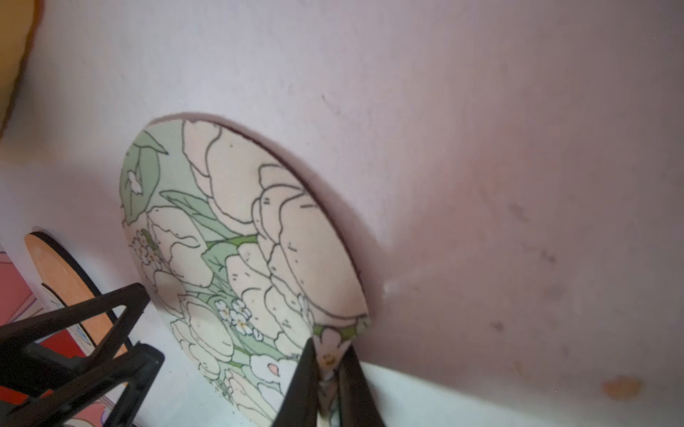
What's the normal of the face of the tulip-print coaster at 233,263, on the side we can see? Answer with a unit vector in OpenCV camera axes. x=-0.42, y=0.38, z=-0.82
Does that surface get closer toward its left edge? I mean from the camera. No
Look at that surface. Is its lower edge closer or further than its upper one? Further
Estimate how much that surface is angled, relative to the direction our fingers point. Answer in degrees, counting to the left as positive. 26
